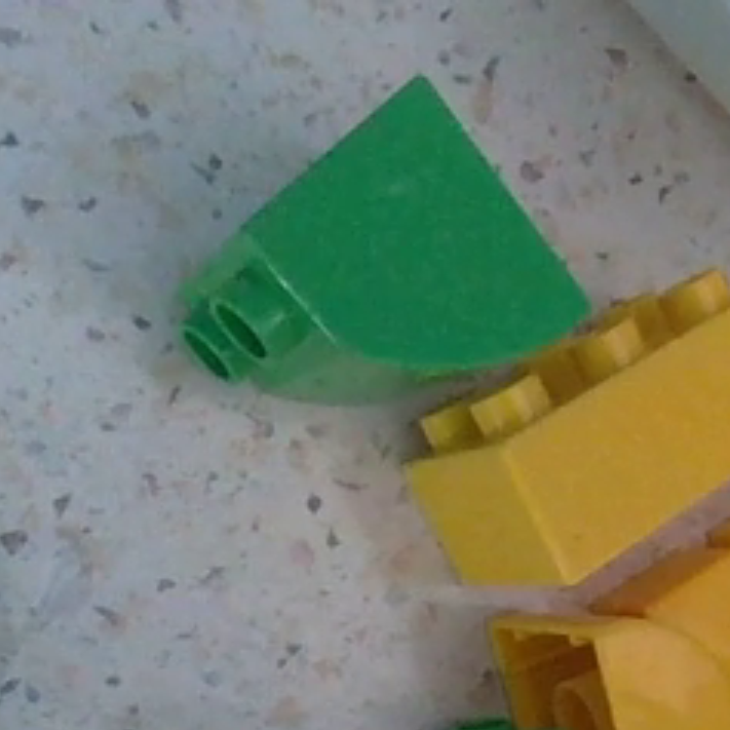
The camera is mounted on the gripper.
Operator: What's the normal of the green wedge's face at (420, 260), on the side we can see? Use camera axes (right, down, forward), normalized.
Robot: (0.34, -0.16, -0.93)
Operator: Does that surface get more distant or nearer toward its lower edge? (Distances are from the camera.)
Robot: nearer
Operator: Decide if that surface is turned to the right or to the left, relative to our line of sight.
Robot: to the right
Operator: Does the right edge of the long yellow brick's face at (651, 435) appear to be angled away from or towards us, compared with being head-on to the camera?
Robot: away from us
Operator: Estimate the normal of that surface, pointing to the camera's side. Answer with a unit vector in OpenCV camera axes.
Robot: (0.34, -0.15, -0.93)
